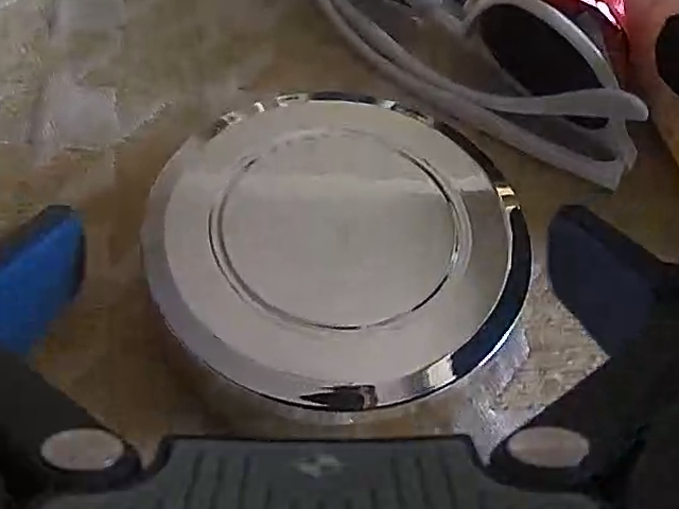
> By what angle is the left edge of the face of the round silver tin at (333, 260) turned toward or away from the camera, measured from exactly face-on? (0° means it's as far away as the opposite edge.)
0 degrees
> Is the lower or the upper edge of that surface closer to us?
Lower
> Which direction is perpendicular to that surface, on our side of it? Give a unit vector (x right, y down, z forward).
[0.01, -0.45, -0.89]
